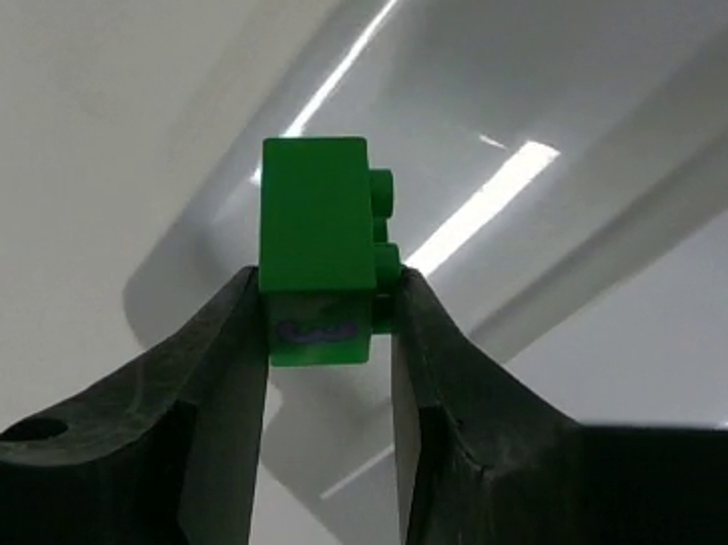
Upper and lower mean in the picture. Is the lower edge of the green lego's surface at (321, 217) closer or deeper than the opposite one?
closer
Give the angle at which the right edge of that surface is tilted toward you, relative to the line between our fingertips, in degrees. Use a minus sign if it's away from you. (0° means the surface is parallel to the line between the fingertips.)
-1
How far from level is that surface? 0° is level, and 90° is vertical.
62°
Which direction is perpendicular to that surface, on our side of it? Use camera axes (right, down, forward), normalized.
[0.01, -0.48, -0.88]
